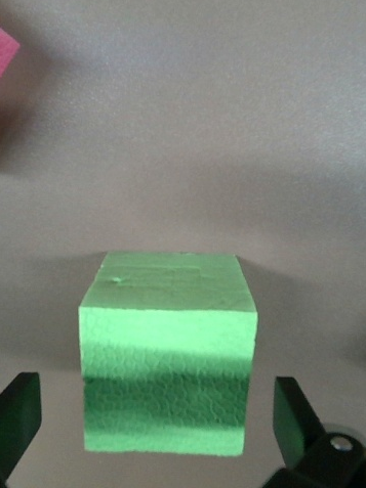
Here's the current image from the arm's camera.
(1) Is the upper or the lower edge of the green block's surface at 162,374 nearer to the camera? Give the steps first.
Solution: Normal (right, down, forward): (0.00, 0.23, -0.97)
Result: upper
